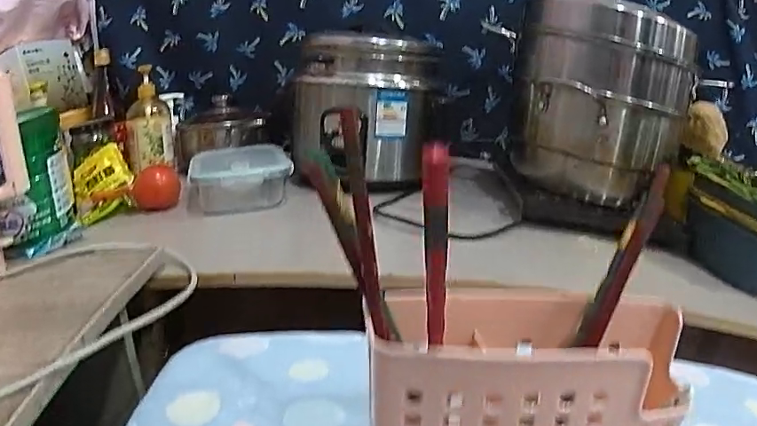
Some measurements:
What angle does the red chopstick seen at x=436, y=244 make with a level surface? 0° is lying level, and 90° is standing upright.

70 degrees

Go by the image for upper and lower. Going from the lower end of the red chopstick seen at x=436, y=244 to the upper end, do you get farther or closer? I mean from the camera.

closer

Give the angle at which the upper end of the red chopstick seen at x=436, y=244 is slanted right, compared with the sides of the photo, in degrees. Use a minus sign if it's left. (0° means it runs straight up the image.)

0

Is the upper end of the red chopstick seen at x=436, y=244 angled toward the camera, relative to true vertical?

yes

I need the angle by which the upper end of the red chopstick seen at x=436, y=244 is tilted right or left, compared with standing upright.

3 degrees left

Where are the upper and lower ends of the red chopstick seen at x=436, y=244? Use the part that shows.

x=435, y=142 and x=435, y=347

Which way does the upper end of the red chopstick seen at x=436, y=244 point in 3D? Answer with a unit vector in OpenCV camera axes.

x=-0.08, y=-0.81, z=-0.59

